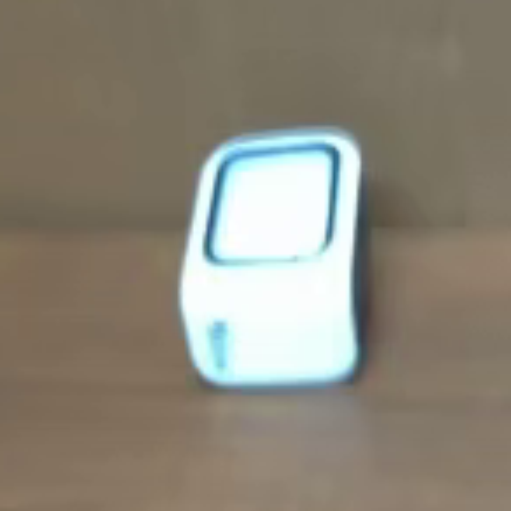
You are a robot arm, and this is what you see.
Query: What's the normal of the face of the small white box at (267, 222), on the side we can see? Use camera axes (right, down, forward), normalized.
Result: x=-0.26, y=-0.61, z=-0.75
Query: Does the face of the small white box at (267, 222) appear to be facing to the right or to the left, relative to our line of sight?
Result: to the left
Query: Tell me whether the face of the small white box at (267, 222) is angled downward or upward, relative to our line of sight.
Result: upward
